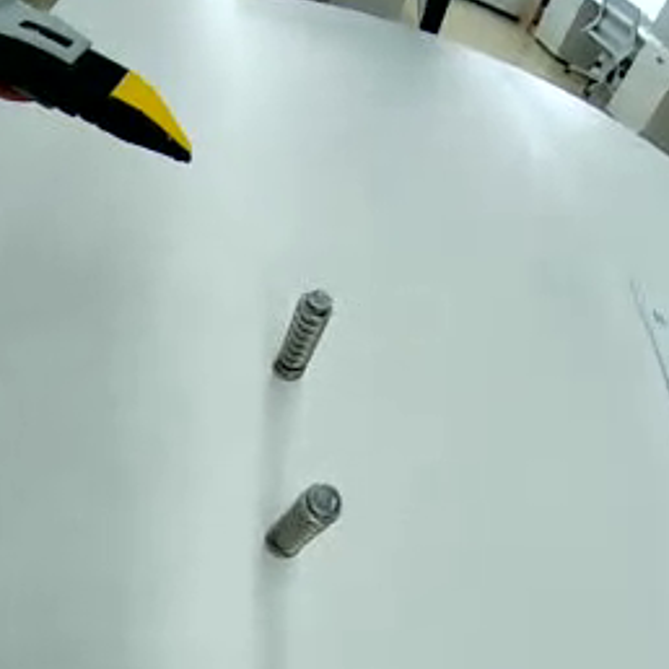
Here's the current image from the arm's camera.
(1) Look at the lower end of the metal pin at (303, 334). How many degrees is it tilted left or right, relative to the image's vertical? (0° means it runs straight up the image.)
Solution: left by 24 deg
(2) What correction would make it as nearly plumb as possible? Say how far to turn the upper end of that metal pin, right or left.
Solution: 0 deg
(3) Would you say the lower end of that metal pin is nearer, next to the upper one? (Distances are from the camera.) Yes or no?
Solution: no
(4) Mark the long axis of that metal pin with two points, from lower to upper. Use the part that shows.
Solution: (283, 378) and (323, 290)
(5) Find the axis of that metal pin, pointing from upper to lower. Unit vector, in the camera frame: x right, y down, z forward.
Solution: (-0.31, 0.56, 0.77)
